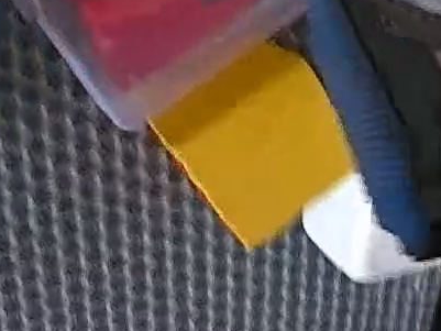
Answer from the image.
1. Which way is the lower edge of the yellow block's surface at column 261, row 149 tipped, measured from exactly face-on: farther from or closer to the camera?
farther
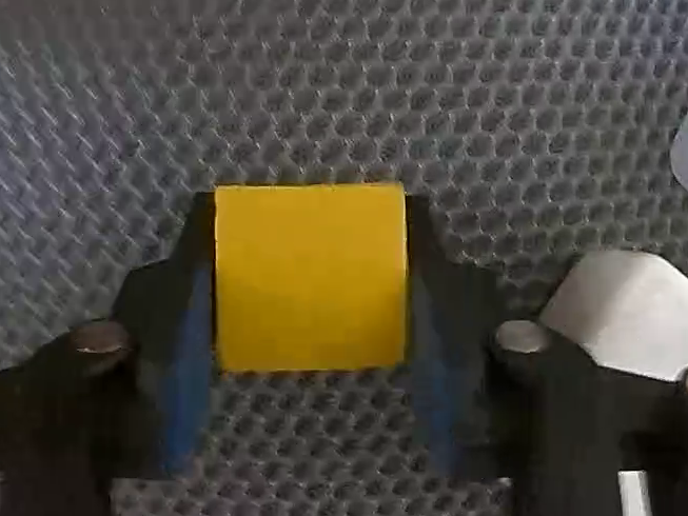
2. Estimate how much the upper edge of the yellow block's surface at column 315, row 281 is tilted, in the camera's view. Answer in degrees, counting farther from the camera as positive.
-12
